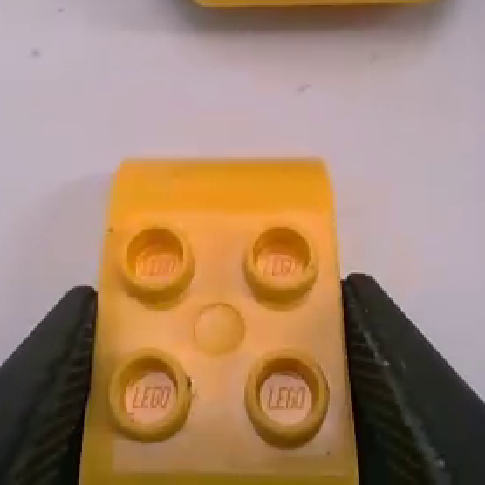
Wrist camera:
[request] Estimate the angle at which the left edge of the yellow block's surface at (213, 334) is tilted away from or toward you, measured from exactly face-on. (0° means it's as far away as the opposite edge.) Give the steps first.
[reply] Normal (right, down, forward): (0.01, -0.41, -0.91)
Result: Away from me by 2°.
